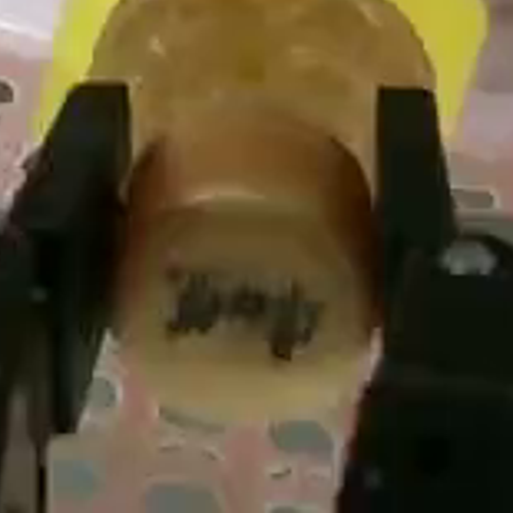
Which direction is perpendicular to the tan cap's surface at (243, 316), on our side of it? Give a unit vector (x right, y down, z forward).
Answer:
x=-0.03, y=0.53, z=-0.85
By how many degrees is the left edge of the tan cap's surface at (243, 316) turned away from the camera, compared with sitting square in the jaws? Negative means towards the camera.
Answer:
-2
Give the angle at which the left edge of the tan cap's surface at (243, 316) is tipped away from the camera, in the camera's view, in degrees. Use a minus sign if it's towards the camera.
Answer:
3
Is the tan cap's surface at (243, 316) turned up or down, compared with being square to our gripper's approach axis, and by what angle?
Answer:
2 degrees down
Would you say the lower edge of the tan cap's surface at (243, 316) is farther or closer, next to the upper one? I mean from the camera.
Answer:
Farther
